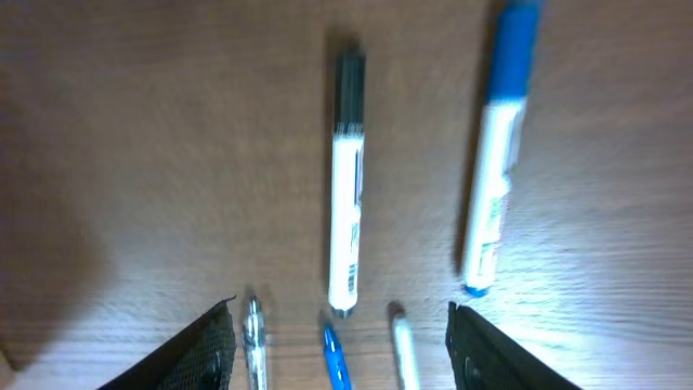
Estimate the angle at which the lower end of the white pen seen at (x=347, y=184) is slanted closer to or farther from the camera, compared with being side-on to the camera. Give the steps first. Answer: Ends: lower (x=343, y=317); upper (x=351, y=50)
Axis, upper to lower (right, down, forward): [-0.03, 0.96, 0.28]
Result: 16 degrees farther
